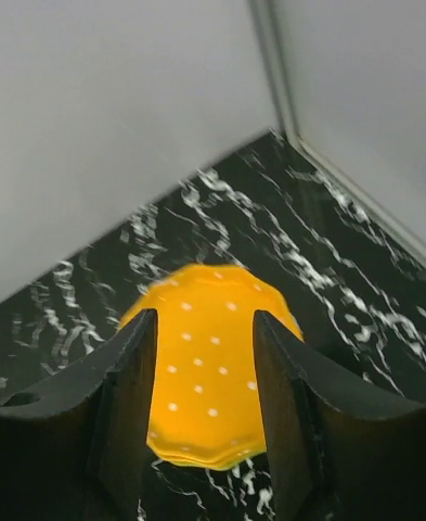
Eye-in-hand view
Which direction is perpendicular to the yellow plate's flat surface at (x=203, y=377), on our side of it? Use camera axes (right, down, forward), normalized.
[-0.26, -0.39, -0.88]

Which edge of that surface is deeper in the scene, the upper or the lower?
The upper edge.

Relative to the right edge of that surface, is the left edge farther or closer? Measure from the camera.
Farther.

